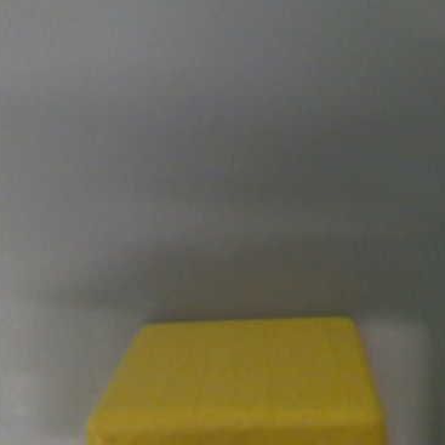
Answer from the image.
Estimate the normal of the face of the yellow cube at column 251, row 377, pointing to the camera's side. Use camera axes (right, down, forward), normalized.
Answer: x=-0.08, y=-0.97, z=-0.24
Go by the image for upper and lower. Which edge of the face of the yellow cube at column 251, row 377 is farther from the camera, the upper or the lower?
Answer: the upper edge
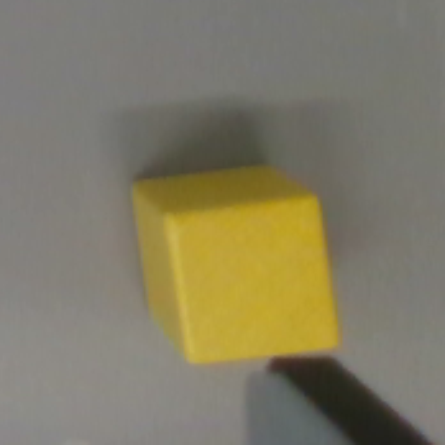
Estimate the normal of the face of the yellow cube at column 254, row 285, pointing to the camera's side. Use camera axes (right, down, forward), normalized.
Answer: x=0.30, y=0.25, z=-0.92
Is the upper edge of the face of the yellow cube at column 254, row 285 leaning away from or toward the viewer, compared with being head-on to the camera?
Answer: toward the viewer
